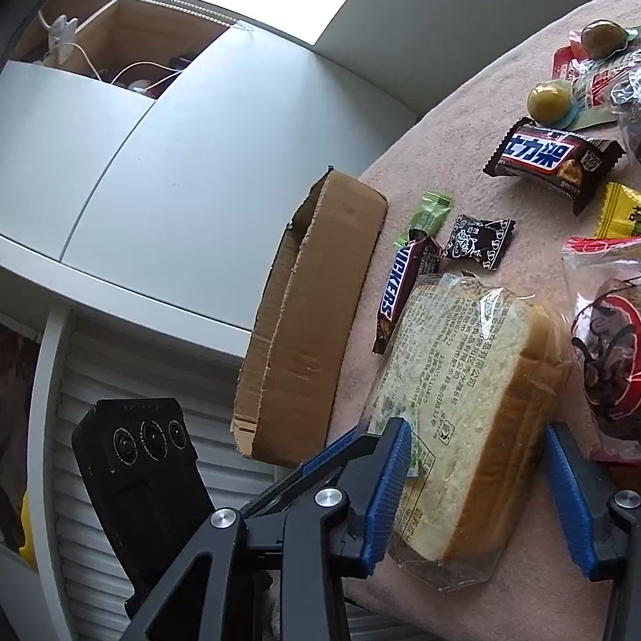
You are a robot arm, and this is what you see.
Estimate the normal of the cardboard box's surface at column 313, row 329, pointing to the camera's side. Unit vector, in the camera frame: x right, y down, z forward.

[0.42, -0.04, -0.91]

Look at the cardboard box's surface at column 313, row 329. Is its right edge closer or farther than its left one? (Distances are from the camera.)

Farther.

